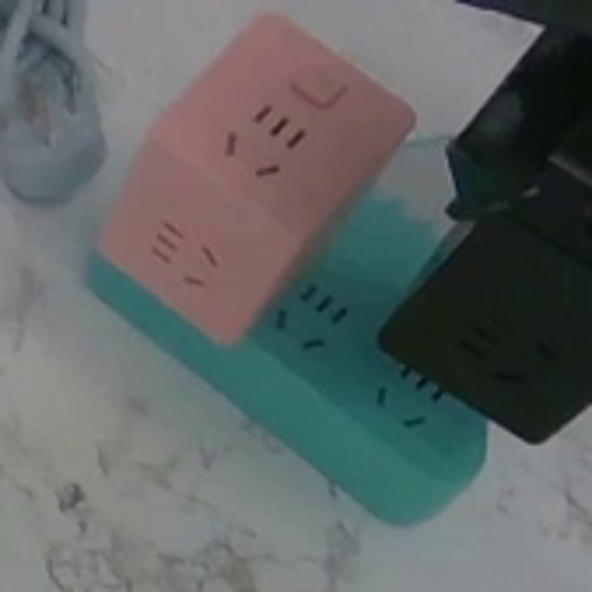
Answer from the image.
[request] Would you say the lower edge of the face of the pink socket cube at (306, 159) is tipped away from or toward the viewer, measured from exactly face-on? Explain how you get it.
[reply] Normal (right, down, forward): (0.36, -0.49, -0.79)
Result: Toward the viewer
